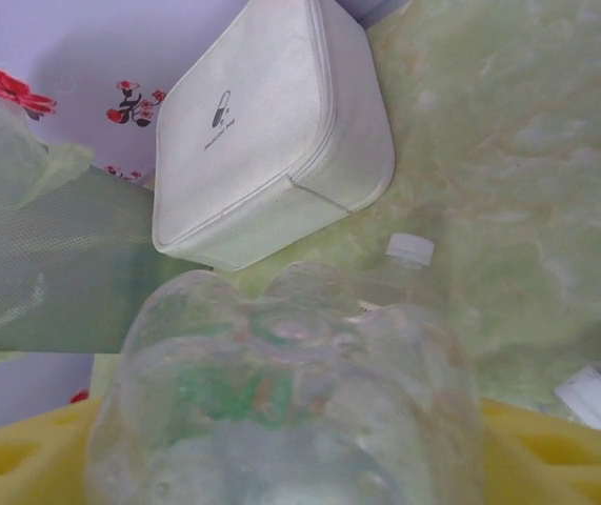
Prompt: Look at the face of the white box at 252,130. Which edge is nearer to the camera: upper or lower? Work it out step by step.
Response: Normal (right, down, forward): [-0.67, -0.22, -0.71]
Result: the lower edge

